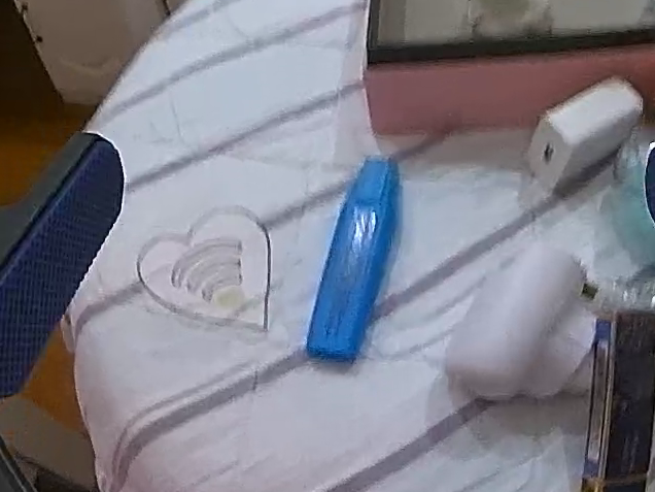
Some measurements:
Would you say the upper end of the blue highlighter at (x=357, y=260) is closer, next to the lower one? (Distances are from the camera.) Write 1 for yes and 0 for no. 0
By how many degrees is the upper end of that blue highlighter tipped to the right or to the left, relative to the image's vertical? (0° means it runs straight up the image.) 15 degrees to the right.
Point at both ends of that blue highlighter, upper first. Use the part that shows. (x=383, y=158) and (x=330, y=361)
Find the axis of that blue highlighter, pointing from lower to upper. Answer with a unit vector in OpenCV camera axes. x=0.25, y=-0.85, z=0.46
